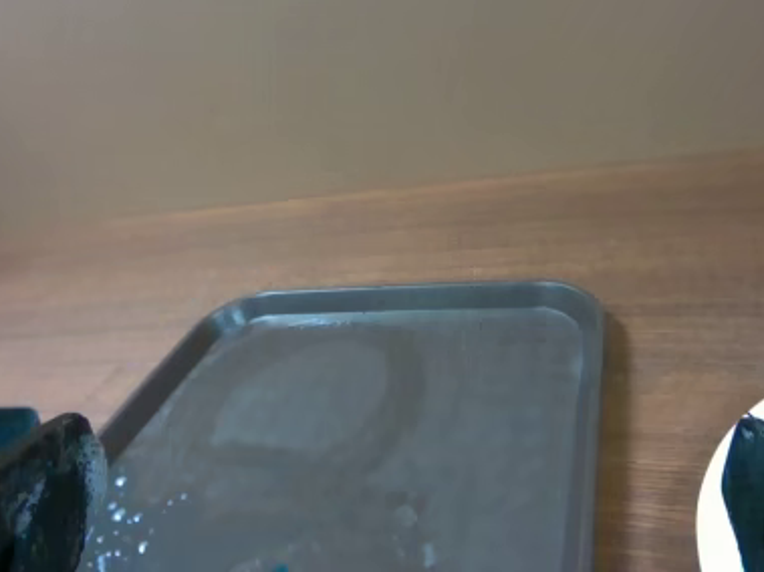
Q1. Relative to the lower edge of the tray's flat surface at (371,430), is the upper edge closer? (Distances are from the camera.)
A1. No

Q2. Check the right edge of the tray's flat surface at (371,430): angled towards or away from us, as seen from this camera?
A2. Towards us

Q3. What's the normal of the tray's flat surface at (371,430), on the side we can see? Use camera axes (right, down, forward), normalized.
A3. x=-0.26, y=-0.83, z=-0.50

